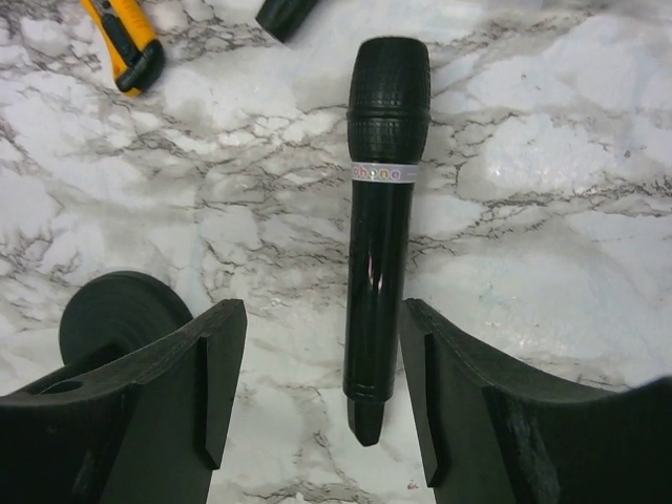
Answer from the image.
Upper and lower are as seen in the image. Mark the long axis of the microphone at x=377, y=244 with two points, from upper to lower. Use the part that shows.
x=391, y=37 and x=363, y=445
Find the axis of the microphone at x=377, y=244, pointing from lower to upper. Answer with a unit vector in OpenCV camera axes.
x=0.04, y=-0.97, z=-0.25
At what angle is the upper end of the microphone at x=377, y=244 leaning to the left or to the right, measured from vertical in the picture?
4° to the right
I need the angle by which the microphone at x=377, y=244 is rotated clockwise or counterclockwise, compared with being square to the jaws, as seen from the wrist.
4° clockwise
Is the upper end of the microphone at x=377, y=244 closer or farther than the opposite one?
Closer
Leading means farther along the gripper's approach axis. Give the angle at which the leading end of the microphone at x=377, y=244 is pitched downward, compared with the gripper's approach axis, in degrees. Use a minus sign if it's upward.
-55
